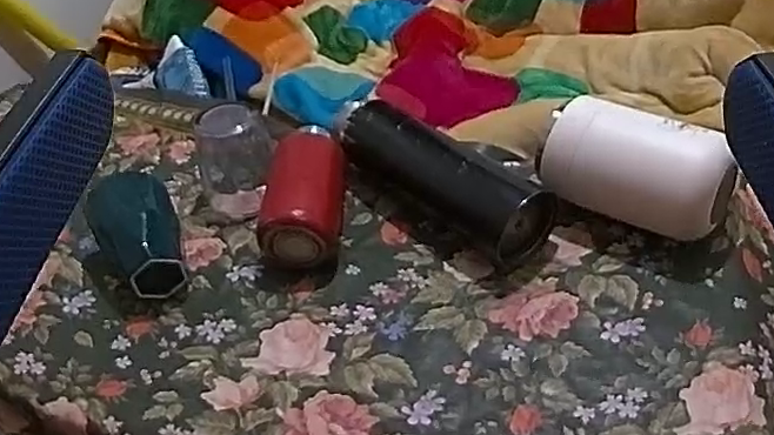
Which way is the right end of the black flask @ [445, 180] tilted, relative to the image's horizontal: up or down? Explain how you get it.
Ends: right [544, 242]; left [349, 113]
Result: down

